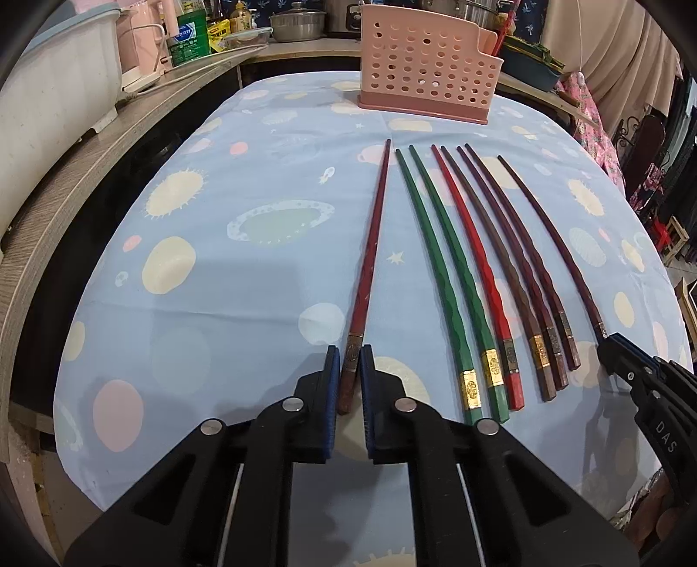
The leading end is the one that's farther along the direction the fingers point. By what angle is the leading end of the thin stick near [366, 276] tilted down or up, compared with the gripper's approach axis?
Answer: 43 degrees up
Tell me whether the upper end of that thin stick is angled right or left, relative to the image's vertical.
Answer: right
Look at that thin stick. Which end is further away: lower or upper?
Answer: the upper end
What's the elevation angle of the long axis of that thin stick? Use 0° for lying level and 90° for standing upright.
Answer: 0 degrees
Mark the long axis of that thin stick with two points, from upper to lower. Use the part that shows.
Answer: [389, 138] and [340, 414]
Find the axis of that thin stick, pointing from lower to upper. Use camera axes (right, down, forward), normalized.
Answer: [0.18, -0.84, 0.51]
